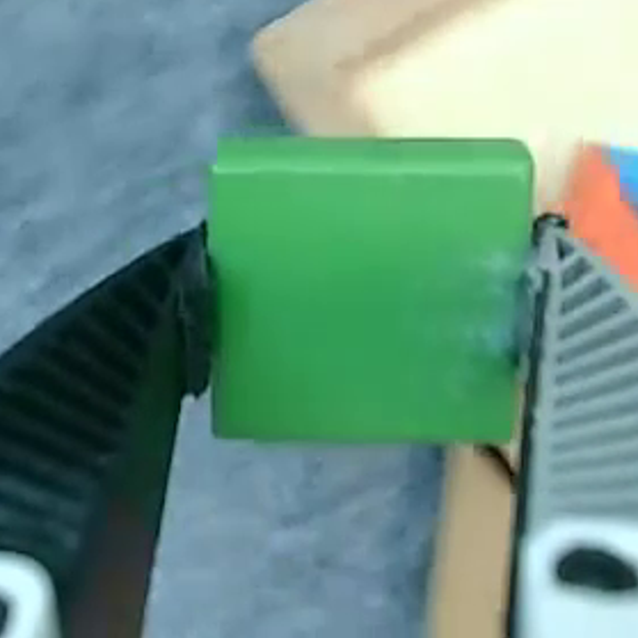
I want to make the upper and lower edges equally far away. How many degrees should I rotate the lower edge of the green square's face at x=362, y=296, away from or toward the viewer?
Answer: turn it 29° toward the viewer
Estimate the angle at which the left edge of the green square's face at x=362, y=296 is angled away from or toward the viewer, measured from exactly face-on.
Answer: 7° toward
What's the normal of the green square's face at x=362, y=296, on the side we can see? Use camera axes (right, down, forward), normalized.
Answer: (0.06, 0.50, -0.86)
